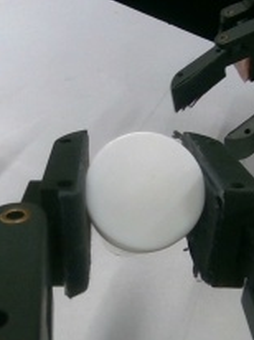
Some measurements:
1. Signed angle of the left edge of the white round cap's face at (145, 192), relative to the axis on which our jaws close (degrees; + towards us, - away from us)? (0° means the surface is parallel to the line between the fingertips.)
0
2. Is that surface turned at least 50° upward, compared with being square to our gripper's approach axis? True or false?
False.
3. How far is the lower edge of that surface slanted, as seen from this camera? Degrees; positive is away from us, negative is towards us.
-12
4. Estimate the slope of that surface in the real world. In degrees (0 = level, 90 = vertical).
31°.
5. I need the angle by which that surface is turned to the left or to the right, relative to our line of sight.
Right by 6°.
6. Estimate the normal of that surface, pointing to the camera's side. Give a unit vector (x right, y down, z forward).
(0.05, -0.26, -0.96)
